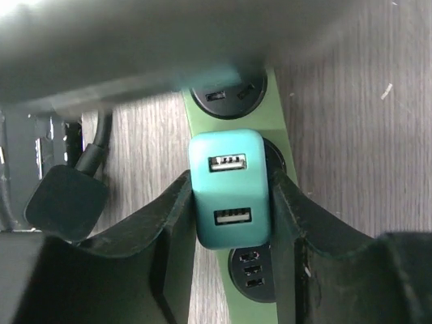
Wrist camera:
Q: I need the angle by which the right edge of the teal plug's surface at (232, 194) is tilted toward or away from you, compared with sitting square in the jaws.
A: Away from me by 2°.
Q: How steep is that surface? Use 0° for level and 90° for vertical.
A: 7°.
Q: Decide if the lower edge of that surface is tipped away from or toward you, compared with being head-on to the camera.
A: Away from me.
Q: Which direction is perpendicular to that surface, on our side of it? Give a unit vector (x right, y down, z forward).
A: (-0.02, 0.13, -0.99)
